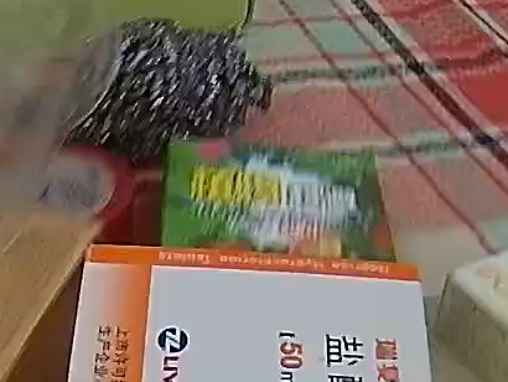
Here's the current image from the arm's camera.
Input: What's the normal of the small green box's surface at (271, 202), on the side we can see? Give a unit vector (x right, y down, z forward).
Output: (0.12, -0.80, -0.58)
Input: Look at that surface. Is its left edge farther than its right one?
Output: No
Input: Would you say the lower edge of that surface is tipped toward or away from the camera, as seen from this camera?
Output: Toward the camera
